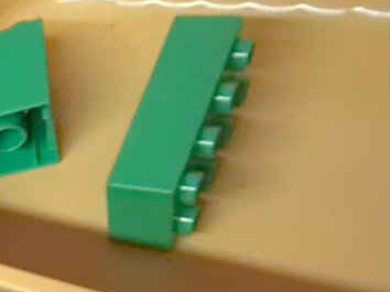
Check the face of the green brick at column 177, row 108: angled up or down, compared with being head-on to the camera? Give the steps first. Normal (right, down, forward): (-0.01, -0.62, -0.79)
Result: Up.
